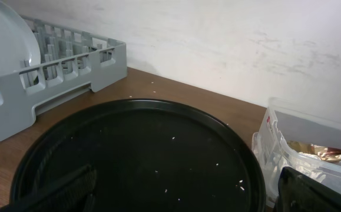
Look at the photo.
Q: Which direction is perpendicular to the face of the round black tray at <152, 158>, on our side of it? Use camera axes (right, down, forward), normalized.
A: (0.13, -0.85, -0.51)
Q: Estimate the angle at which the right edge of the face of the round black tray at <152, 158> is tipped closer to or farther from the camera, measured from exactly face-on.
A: 5 degrees farther
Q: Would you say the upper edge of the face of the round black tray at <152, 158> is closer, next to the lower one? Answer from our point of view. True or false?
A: False
